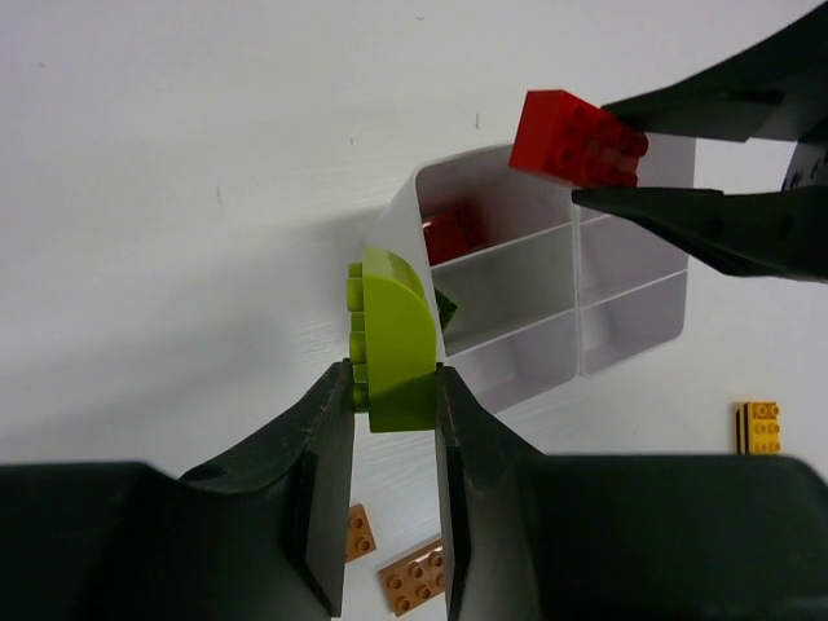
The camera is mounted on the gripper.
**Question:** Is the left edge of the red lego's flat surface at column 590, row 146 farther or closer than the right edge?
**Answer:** closer

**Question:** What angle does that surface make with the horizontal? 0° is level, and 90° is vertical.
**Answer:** 29°

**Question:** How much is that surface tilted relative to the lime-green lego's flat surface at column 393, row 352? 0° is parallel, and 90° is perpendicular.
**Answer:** 27°

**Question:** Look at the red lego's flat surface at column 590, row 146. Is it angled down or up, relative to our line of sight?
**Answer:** down

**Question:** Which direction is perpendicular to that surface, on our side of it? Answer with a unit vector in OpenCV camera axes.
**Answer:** x=0.49, y=0.35, z=-0.80

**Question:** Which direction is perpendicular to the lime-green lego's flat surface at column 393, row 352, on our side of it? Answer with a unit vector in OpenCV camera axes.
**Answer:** x=0.06, y=0.28, z=-0.96

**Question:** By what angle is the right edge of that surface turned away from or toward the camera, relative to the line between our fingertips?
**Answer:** 4° away

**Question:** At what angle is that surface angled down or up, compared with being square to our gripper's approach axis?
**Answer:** 34° up

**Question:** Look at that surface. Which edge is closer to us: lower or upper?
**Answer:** upper

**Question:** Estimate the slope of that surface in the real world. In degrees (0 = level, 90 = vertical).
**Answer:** 25°

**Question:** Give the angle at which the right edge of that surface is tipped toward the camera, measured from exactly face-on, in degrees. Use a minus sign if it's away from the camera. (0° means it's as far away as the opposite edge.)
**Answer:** -1

